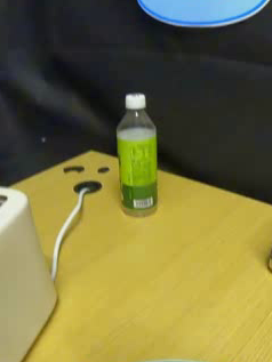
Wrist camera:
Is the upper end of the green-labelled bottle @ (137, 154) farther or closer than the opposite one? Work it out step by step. Ends: upper (137, 94); lower (138, 215)
Axis, lower to upper (right, down, forward): [-0.03, -0.95, -0.30]
Result: Closer.
